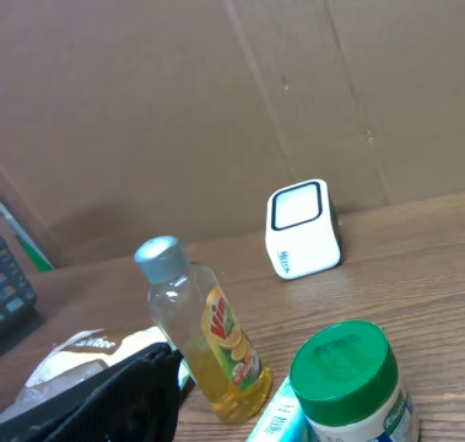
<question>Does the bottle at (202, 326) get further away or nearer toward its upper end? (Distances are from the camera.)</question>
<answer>Nearer</answer>
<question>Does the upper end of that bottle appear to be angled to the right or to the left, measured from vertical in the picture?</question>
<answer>Left</answer>
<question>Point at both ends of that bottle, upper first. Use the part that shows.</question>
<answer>(152, 238) and (253, 414)</answer>
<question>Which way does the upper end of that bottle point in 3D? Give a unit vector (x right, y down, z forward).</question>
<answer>[-0.41, -0.89, -0.19]</answer>
